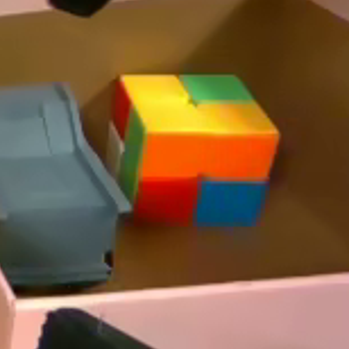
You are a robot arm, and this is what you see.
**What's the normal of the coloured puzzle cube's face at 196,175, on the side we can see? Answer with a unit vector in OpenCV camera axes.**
x=0.25, y=0.60, z=-0.76

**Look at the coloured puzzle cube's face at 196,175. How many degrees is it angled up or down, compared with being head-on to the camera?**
down by 38 degrees

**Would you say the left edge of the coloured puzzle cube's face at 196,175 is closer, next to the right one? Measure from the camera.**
yep

